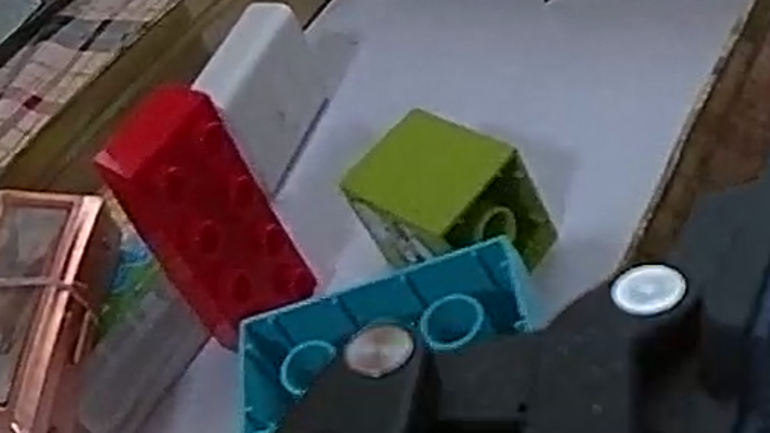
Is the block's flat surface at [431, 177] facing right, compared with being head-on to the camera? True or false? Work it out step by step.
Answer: Normal (right, down, forward): x=-0.40, y=-0.67, z=-0.62
Result: false
